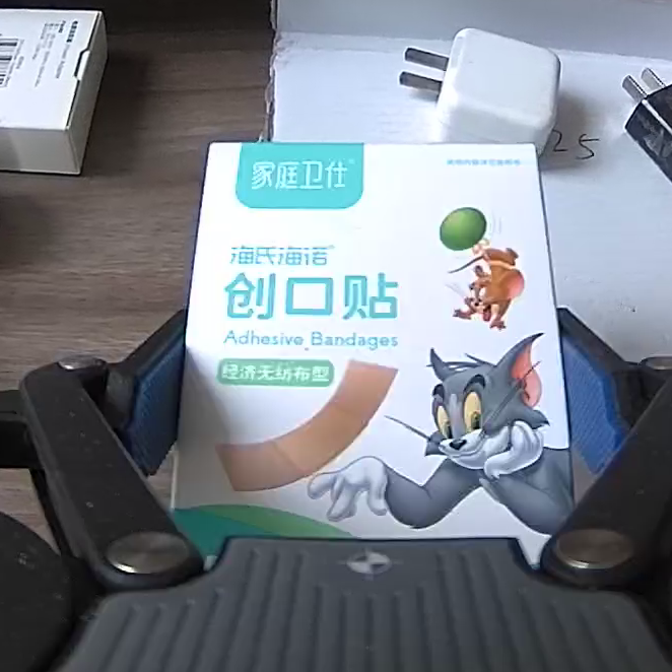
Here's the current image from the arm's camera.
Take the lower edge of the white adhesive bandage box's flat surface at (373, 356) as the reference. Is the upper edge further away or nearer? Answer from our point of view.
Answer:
further away
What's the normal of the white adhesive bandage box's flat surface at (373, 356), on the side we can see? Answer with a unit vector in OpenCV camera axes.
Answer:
[-0.03, -0.35, -0.94]
